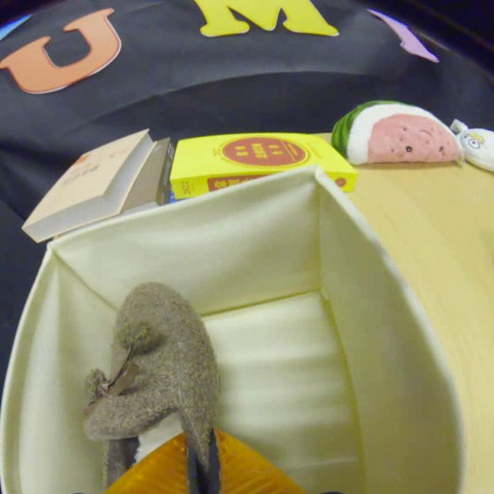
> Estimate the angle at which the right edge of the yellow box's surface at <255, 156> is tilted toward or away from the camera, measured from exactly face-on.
Away by 2 degrees.
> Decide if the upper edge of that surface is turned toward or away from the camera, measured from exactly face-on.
Away.
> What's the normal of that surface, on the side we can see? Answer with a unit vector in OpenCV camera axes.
(0.01, -0.67, -0.74)
